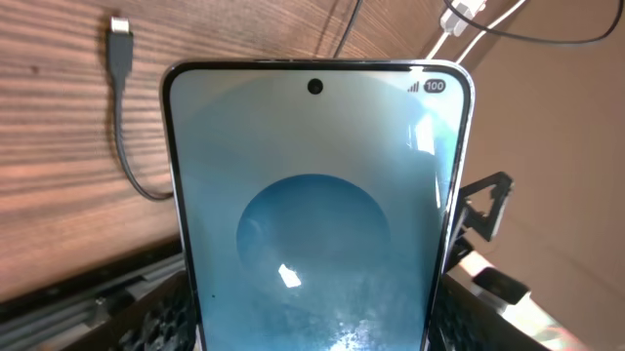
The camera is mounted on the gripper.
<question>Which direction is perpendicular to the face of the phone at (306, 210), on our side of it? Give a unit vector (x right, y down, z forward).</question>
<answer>[-0.01, 0.29, -0.96]</answer>
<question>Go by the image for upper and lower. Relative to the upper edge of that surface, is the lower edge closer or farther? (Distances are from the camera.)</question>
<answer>farther</answer>
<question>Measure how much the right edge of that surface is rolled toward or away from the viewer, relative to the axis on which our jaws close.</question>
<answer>0 deg</answer>
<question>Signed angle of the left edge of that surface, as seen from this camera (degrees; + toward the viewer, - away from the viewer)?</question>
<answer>-2</answer>
